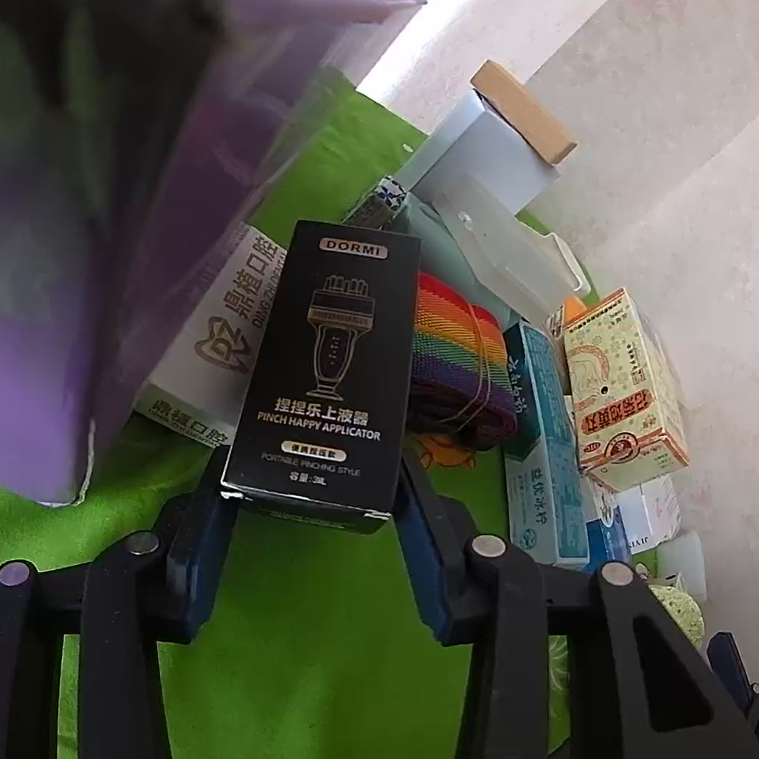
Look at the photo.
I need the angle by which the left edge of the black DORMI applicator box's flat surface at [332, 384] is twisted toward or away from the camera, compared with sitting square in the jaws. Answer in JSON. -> {"direction": "away", "degrees": 2}
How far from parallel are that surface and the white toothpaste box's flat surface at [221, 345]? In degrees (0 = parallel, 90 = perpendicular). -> 33°.
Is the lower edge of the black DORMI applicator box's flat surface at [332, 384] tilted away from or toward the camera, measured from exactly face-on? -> Toward.
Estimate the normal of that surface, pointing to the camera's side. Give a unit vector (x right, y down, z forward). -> (0.12, -0.45, -0.89)
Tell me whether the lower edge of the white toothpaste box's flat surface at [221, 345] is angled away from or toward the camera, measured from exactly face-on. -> Toward.
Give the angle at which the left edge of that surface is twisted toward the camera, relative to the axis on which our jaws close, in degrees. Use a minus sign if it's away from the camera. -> 32
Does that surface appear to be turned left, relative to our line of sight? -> No.
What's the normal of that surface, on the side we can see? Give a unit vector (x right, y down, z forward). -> (0.64, -0.37, -0.67)
